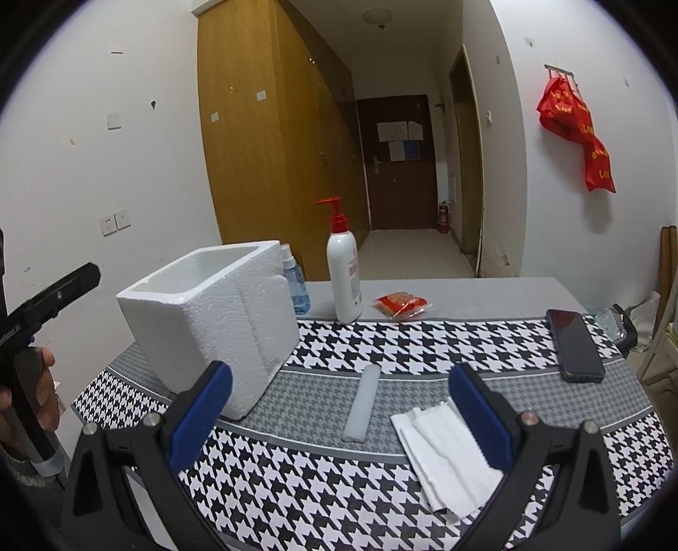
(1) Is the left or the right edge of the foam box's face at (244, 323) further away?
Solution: The right edge
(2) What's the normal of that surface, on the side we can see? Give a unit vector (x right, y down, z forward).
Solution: x=0.94, y=0.00, z=-0.33
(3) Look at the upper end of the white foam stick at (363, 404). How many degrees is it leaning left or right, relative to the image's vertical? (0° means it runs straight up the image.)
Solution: Right by 15 degrees
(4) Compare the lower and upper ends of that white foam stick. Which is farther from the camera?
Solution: The upper end
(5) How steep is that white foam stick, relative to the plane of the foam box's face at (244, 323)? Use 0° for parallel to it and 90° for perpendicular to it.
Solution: 2 degrees
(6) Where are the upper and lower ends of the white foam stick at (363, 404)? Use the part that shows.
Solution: (373, 364) and (351, 443)
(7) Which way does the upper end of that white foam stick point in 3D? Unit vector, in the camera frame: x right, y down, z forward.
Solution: x=0.27, y=-0.42, z=0.87
